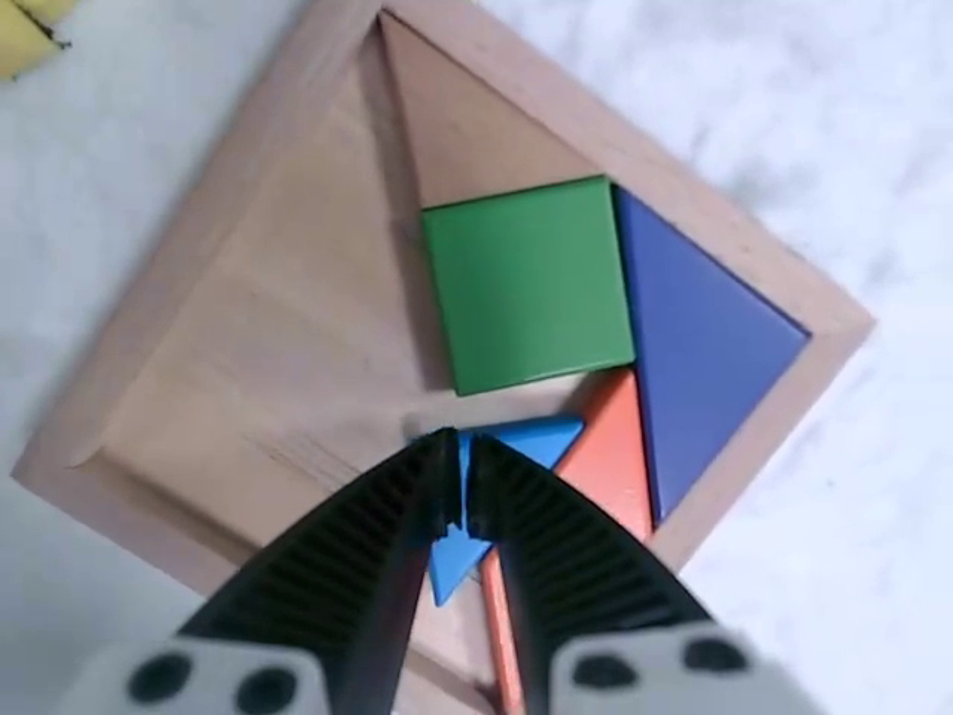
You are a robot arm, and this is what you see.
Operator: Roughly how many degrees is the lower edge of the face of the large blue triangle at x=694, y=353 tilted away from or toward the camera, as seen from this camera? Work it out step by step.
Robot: Normal (right, down, forward): x=0.06, y=0.16, z=-0.98
Result: 10 degrees away.
